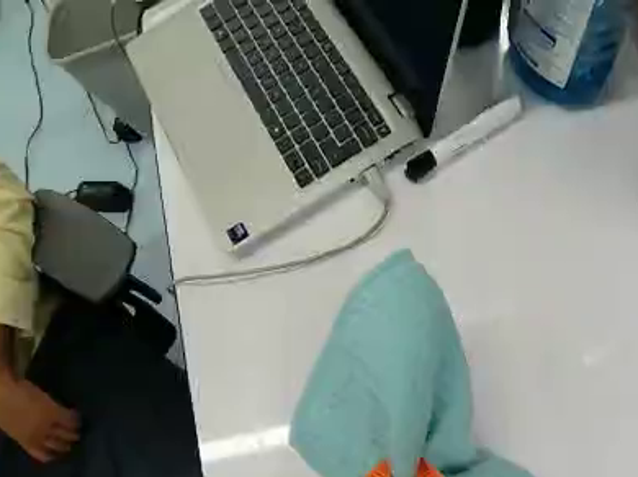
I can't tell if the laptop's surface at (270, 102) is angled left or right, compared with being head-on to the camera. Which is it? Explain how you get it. Normal (right, down, forward): x=-0.31, y=-0.50, z=-0.80
Result: Left
